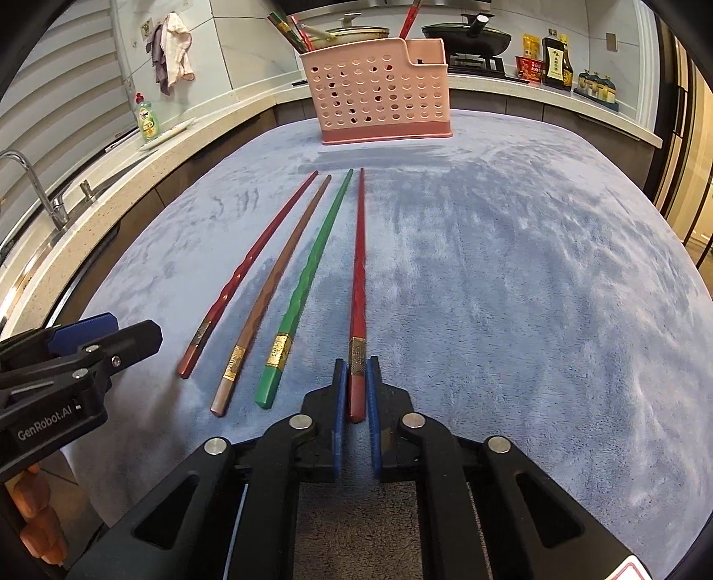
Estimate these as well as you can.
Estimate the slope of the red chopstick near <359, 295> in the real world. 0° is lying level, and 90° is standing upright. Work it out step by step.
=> Ends: upper <362, 167>; lower <355, 422>
Axis, lower to upper (right, down, forward): [0.02, -0.73, 0.68]
Up: [-0.17, -0.66, -0.73]
Result: 1 degree.
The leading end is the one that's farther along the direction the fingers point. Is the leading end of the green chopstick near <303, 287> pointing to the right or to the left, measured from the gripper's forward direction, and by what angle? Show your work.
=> Ends: upper <352, 169>; lower <262, 408>
Axis, lower to upper (right, down, forward): [0.15, -0.73, 0.67]
Fingers: [0.00, -0.22, 0.98]
Result: 10 degrees right.
